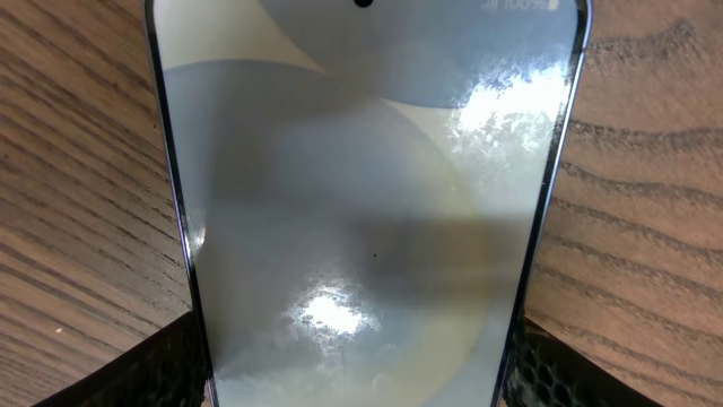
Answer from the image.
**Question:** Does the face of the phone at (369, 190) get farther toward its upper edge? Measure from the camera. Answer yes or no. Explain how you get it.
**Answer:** Normal (right, down, forward): x=-0.01, y=0.34, z=-0.94
Result: No

